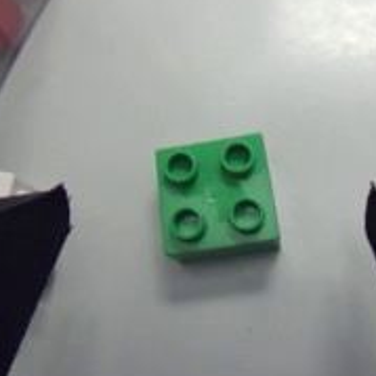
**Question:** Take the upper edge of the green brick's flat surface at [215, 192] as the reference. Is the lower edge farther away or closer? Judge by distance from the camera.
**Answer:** Closer.

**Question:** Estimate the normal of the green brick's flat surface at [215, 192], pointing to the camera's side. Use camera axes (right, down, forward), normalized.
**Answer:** (-0.17, -0.25, -0.95)

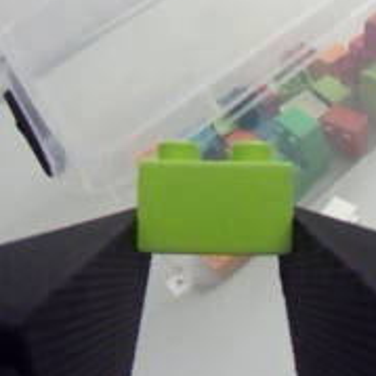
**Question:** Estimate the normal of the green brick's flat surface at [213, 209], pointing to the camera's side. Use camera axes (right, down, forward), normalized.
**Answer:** (-0.04, 0.01, -1.00)

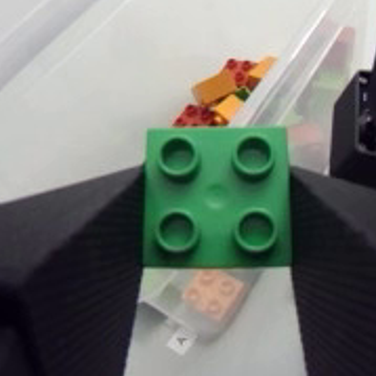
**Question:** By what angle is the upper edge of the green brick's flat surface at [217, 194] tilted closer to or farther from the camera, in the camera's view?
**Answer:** 2° farther.

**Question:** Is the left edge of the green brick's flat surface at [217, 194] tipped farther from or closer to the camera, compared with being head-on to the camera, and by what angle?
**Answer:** 2° farther.

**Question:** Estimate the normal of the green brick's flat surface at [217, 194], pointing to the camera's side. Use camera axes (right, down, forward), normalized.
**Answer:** (-0.09, -0.05, -0.99)

